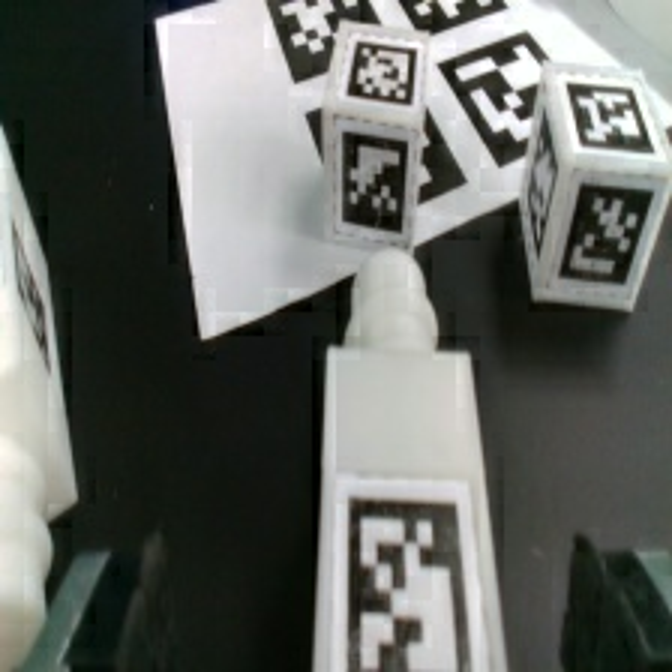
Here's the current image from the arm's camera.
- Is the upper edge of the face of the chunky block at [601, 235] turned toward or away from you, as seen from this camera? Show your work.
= Normal (right, down, forward): (-0.12, 0.69, -0.72)
Result: toward
